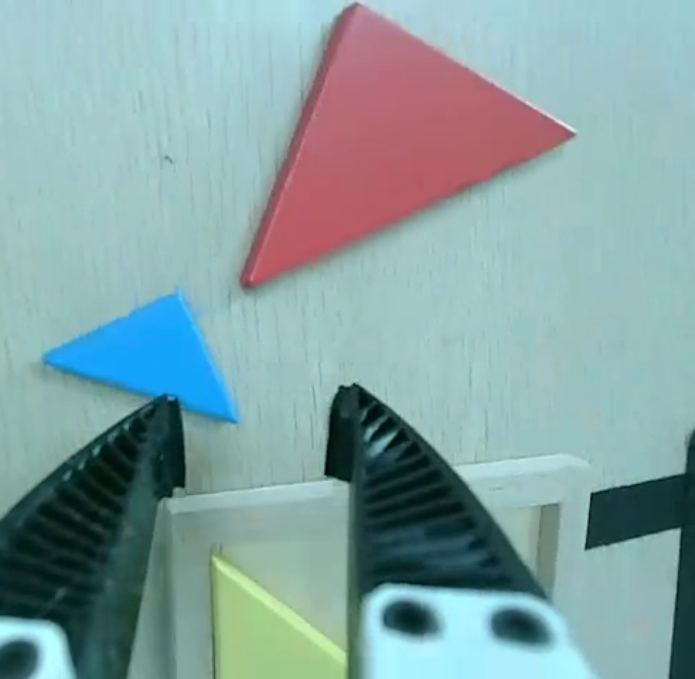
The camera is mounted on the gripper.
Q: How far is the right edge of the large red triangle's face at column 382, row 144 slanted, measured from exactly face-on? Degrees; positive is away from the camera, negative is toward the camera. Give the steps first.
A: Normal (right, down, forward): (0.41, 0.16, -0.90)
Result: 27
